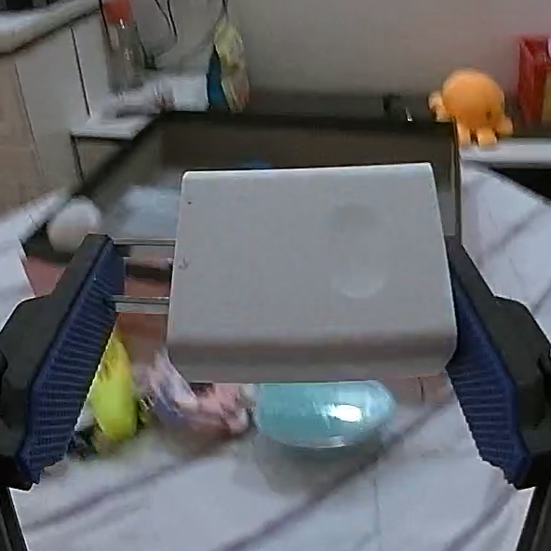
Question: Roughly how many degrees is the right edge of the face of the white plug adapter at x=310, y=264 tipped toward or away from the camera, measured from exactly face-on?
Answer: toward by 2 degrees

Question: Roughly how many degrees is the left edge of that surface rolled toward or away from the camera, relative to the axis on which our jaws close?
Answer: away by 6 degrees

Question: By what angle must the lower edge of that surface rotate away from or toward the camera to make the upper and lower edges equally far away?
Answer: turn it away from the camera by 25 degrees

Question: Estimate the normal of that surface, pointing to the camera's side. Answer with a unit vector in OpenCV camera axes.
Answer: x=-0.08, y=-0.41, z=-0.91

